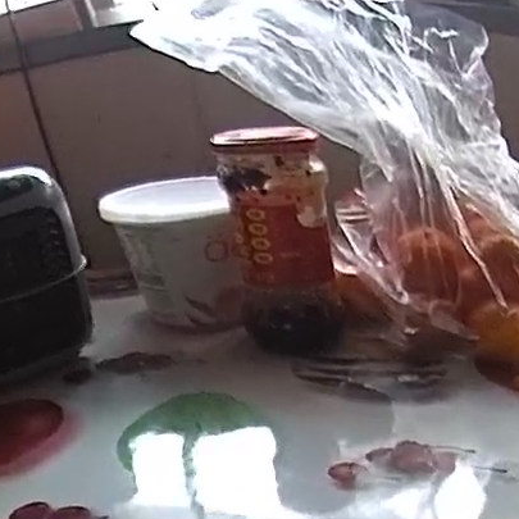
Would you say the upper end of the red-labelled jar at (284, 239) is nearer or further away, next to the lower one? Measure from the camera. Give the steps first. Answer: Ends: upper (267, 126); lower (295, 353)
Axis, lower to upper (right, down, forward): x=-0.08, y=-0.96, z=-0.27
Result: Nearer.
